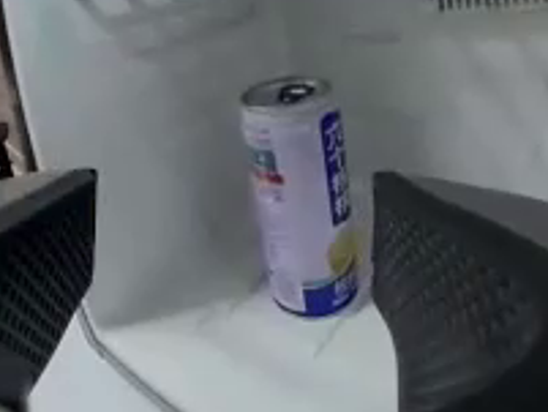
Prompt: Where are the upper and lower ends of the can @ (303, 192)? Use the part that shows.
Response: (283, 77) and (322, 317)

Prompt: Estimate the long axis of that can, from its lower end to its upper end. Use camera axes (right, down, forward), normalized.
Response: (-0.16, -0.83, -0.53)

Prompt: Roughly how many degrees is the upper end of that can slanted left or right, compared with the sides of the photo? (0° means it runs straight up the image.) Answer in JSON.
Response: {"direction": "left", "degrees": 9}

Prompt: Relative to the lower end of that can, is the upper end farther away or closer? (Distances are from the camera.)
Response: closer

